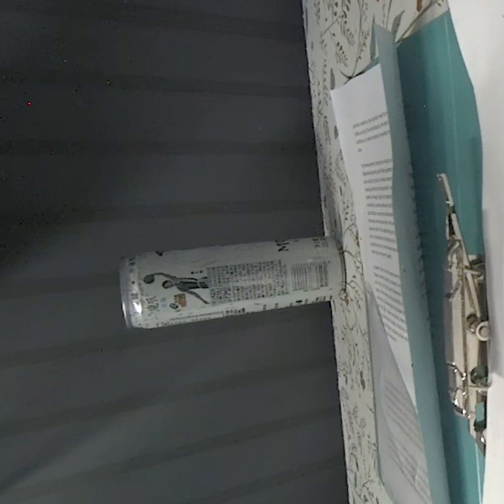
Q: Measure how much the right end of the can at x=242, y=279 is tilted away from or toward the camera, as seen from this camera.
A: 3° away from the camera
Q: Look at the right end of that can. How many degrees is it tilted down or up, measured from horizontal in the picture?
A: 8° up
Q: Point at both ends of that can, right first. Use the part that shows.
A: x=341, y=265 and x=121, y=297
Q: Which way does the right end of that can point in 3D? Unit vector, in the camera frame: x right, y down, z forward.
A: (0.99, -0.13, 0.06)
